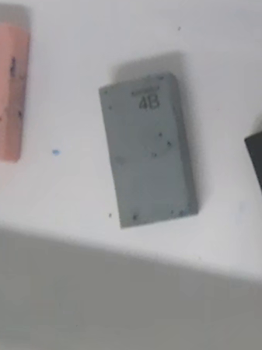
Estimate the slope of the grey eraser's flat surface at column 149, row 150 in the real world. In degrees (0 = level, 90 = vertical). 2°
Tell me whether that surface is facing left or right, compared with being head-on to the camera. left
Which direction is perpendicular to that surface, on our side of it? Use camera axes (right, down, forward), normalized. [-0.38, 0.02, -0.92]
